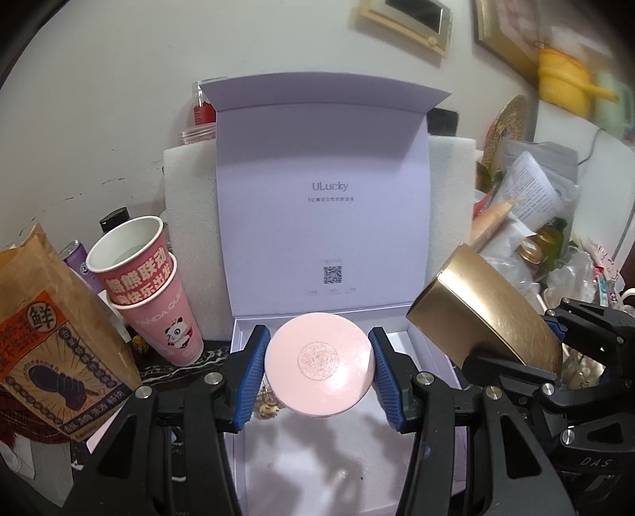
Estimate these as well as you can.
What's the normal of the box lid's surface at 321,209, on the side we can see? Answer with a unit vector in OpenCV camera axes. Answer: (0.10, 0.24, -0.96)
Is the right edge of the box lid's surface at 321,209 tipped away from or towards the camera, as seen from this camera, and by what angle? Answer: away from the camera by 7°
